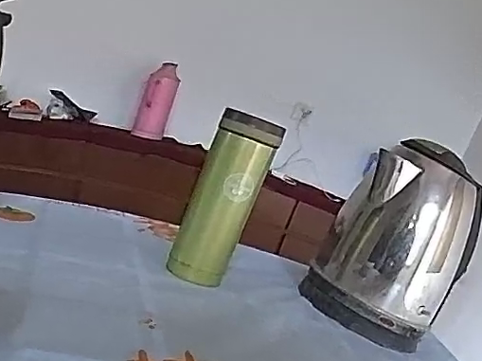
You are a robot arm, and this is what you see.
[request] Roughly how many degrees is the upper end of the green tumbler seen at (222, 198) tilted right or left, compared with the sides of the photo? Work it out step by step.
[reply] Ends: upper (255, 116); lower (190, 281)
Result: 22 degrees right
